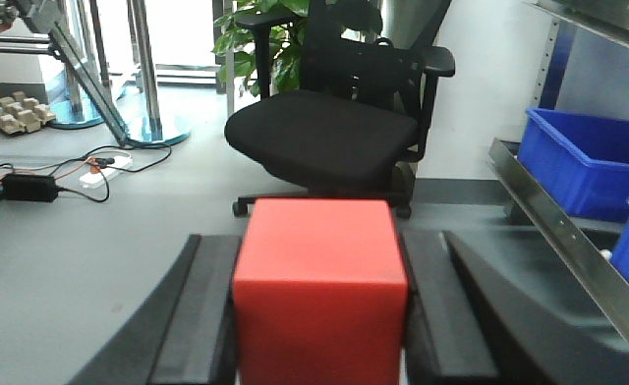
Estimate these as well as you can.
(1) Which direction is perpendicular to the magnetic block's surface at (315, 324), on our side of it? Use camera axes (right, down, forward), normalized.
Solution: x=-0.04, y=0.43, z=-0.90
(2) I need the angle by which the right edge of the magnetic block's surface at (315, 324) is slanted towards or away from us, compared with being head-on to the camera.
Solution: towards us by 3 degrees
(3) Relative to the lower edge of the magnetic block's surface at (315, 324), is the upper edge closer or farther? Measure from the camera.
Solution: closer
